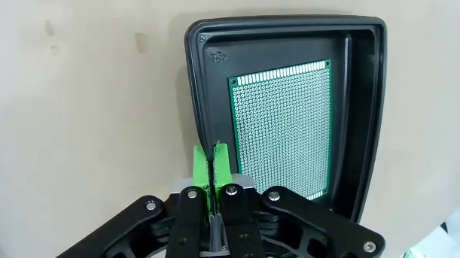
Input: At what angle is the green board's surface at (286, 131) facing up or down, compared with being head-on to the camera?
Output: 23° down.
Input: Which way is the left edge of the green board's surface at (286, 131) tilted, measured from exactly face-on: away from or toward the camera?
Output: Toward the camera.
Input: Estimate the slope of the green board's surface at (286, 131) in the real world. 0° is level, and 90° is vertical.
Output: 2°.
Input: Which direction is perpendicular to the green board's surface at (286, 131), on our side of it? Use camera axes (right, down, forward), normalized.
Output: [0.26, 0.35, -0.90]
